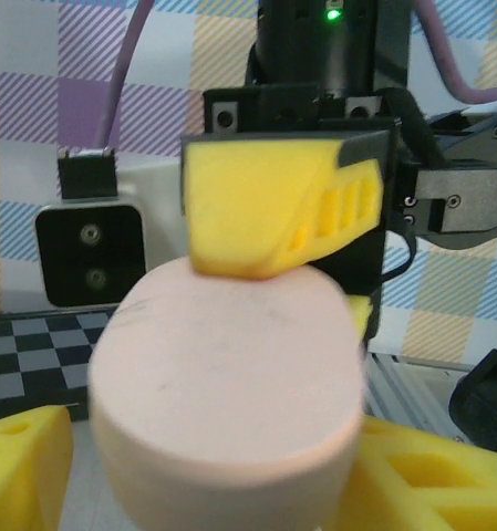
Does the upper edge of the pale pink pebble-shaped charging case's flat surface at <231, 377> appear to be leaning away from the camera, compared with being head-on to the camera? Yes
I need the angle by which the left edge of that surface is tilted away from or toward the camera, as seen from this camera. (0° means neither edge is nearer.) 10° toward
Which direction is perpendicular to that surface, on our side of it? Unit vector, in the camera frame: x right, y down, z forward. x=0.13, y=-0.84, z=-0.52
